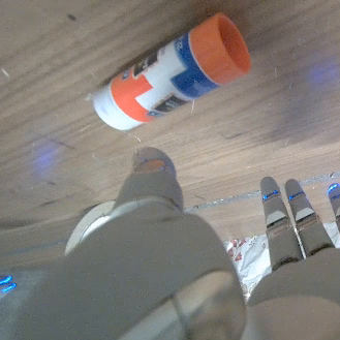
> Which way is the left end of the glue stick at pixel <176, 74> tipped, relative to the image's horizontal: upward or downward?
down
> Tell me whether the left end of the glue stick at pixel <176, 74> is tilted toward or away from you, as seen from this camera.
away
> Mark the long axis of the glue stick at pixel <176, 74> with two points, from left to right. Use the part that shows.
<101, 117> and <242, 37>
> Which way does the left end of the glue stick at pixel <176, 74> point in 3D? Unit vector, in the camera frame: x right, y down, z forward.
x=-0.63, y=0.30, z=0.71
